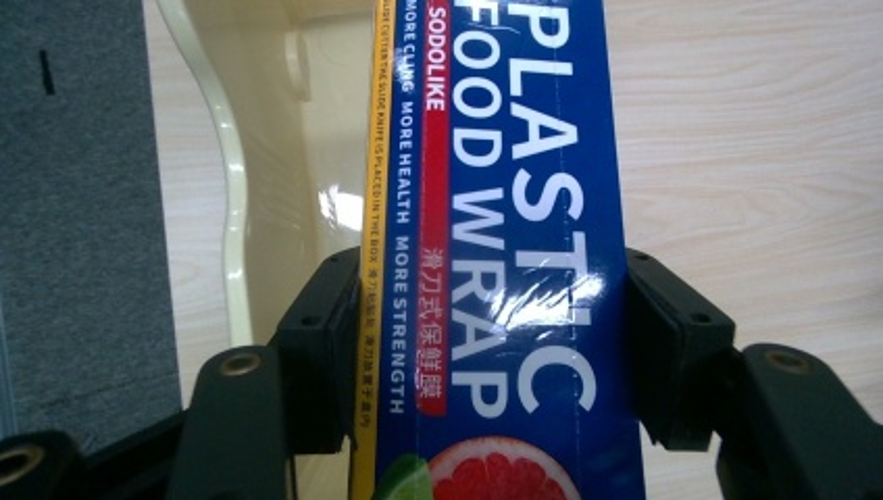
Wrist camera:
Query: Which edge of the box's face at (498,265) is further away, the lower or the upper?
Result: The upper edge.
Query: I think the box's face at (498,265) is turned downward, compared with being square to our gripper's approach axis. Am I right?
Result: No.
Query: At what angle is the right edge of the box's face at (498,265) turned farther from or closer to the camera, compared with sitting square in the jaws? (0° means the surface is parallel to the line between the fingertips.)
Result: Farther from the camera by 4 deg.
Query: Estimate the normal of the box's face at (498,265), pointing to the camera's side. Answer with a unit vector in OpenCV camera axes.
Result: [0.07, -0.24, -0.97]
